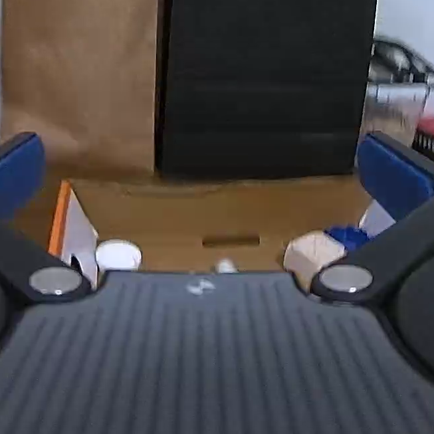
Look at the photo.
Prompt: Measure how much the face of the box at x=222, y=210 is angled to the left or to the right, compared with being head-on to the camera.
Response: 14° to the right

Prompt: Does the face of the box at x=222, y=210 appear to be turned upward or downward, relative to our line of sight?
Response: downward

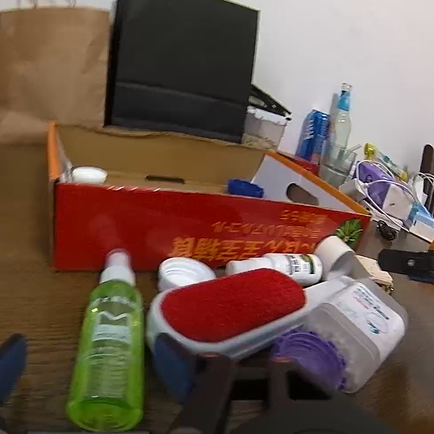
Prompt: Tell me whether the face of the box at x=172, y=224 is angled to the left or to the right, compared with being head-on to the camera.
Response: to the right

